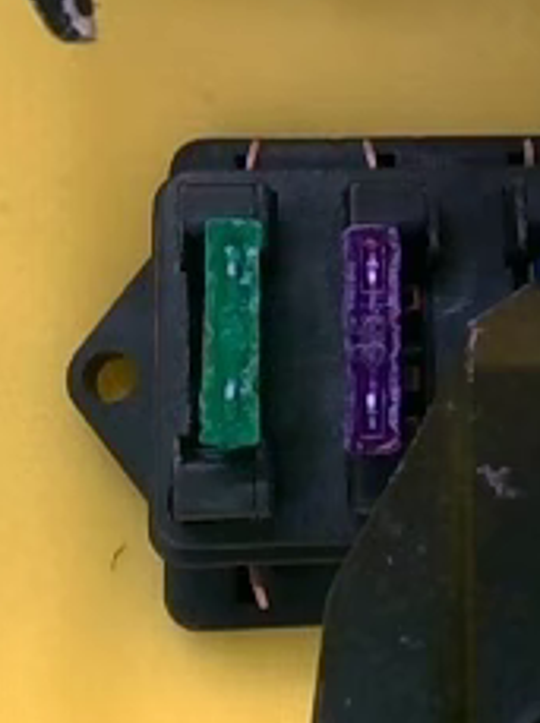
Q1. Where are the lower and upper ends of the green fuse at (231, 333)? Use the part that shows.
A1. (227, 449) and (235, 218)

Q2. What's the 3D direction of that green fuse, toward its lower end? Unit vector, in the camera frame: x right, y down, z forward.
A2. [-0.02, 0.99, -0.11]

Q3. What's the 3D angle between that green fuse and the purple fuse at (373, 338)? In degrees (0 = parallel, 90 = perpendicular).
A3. 4 degrees

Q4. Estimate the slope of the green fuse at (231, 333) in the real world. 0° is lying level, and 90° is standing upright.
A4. 1 degree

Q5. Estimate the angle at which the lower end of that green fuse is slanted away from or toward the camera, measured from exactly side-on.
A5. toward the camera by 8 degrees

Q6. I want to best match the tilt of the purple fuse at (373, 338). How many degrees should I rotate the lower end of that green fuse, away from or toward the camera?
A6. turn it away from the camera by 4 degrees

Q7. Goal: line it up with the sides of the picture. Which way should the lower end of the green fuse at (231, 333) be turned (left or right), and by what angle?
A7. turn it right by 2 degrees

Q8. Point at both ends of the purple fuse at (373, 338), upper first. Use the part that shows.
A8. (373, 225) and (373, 453)

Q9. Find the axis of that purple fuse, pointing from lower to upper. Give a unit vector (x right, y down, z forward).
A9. [0.01, -1.00, 0.04]

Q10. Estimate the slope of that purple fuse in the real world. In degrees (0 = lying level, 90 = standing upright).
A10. 3 degrees

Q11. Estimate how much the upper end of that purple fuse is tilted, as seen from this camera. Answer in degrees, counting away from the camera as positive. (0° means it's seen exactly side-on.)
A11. 4

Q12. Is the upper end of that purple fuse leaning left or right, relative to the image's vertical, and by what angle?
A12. 0 degrees

